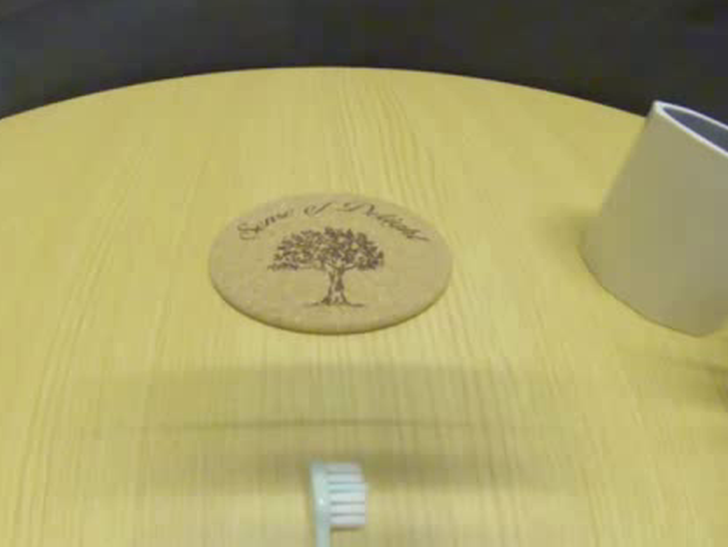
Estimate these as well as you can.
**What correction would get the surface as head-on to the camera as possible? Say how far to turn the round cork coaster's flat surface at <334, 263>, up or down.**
turn it 49 deg down

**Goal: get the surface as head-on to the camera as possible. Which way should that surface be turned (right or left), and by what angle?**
turn it 2 deg left

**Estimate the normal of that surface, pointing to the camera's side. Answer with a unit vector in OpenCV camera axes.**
x=0.07, y=-0.74, z=-0.67

